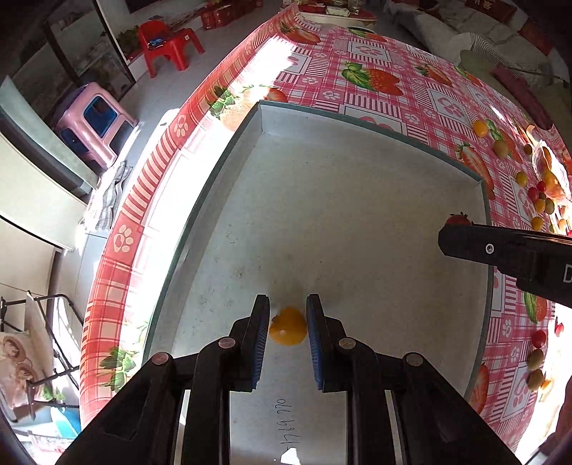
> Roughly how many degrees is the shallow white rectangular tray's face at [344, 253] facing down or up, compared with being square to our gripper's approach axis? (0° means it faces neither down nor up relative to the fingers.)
up by 33°
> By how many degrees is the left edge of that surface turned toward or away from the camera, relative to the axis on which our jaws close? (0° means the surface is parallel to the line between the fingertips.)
away by 2°
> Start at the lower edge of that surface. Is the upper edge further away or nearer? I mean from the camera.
further away
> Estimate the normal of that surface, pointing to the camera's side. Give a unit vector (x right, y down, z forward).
[-0.02, -0.36, -0.93]
